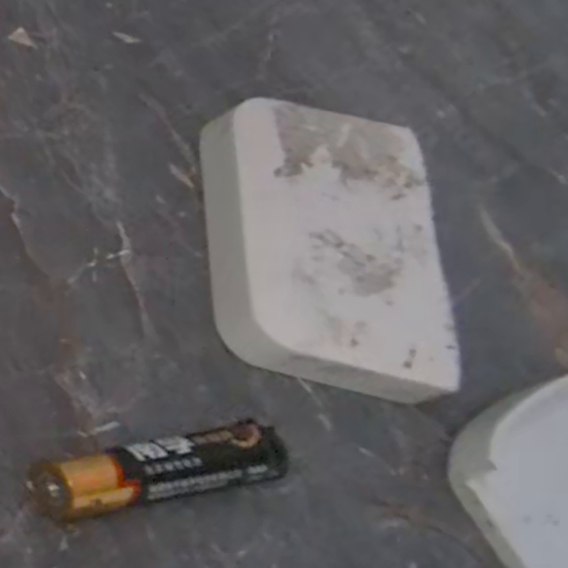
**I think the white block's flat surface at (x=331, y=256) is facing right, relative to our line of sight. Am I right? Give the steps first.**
Normal (right, down, forward): [0.62, -0.36, -0.70]
Result: Yes

